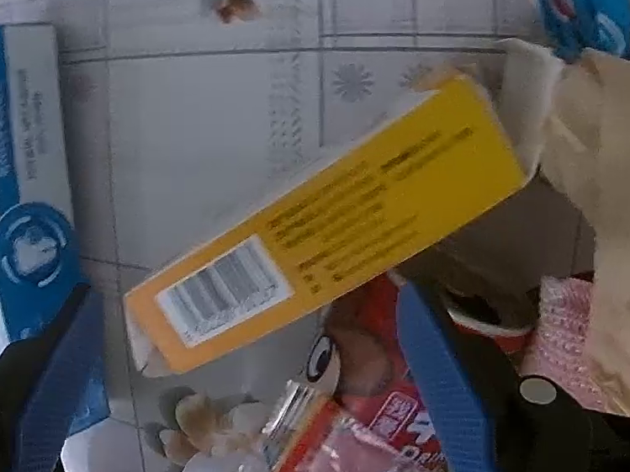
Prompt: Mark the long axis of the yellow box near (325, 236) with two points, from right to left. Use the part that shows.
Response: (503, 122) and (141, 341)

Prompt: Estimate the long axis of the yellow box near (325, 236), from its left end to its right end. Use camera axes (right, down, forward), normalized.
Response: x=0.79, y=-0.48, z=-0.38

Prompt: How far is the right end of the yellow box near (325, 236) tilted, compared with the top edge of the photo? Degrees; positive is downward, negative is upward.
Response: -31

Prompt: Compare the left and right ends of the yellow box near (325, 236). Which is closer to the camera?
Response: Right

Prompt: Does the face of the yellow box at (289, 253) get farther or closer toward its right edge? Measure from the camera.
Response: Closer

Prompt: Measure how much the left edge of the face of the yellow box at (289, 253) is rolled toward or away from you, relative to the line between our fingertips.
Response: 21 degrees away

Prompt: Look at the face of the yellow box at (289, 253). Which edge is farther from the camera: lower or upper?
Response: Lower

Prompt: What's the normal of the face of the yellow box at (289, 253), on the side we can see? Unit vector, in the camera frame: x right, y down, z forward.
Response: x=-0.23, y=0.35, z=-0.91

